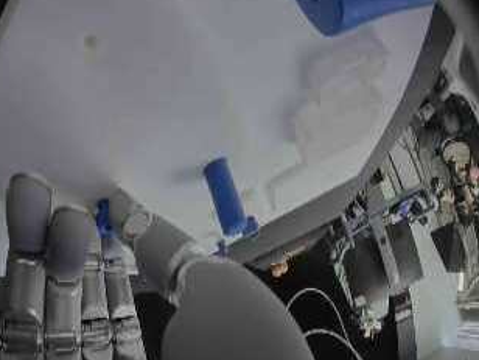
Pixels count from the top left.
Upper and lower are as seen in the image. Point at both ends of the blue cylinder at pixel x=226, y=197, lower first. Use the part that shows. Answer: x=237, y=234 and x=213, y=160
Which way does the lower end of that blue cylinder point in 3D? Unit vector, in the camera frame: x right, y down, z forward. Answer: x=0.37, y=0.82, z=-0.43
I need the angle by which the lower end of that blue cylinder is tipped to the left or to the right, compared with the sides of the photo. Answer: right by 18 degrees
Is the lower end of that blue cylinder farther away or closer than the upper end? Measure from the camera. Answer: closer
